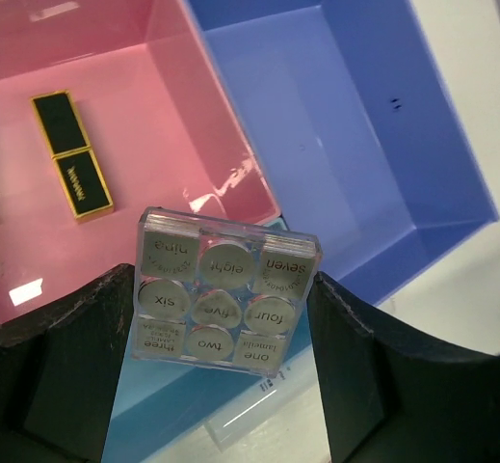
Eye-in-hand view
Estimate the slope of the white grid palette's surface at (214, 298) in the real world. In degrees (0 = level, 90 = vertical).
37°
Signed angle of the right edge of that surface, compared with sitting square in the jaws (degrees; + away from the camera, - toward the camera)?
1
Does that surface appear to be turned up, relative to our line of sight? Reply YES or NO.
NO
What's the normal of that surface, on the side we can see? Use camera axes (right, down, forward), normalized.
x=0.05, y=0.41, z=-0.91
